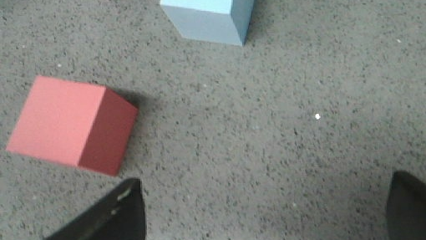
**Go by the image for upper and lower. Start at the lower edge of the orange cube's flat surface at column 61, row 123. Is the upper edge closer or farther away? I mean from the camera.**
farther away

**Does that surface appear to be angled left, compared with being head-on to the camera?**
yes

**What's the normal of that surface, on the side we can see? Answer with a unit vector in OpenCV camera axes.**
[-0.24, -0.25, -0.94]

